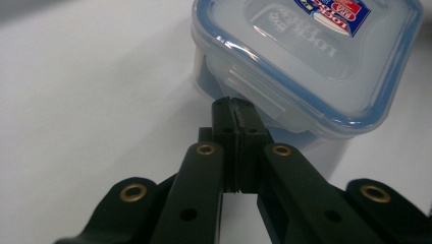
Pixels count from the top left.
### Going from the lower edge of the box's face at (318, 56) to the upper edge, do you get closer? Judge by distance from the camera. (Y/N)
N

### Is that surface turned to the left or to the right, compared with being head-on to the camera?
to the right

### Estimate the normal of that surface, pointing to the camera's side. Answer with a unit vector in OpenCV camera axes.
[0.14, -0.37, -0.92]

